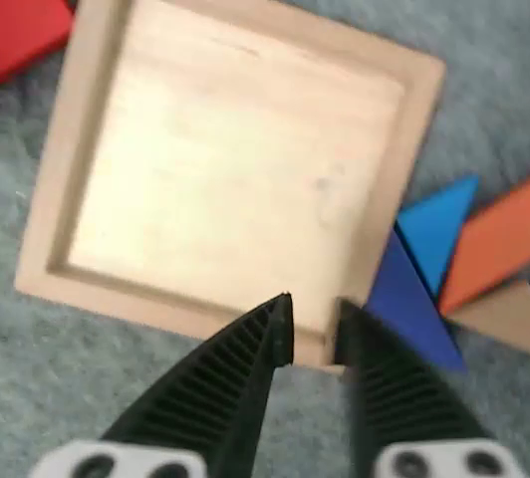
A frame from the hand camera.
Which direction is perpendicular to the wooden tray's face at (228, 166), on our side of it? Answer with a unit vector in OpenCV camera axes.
[-0.04, 0.13, -0.99]
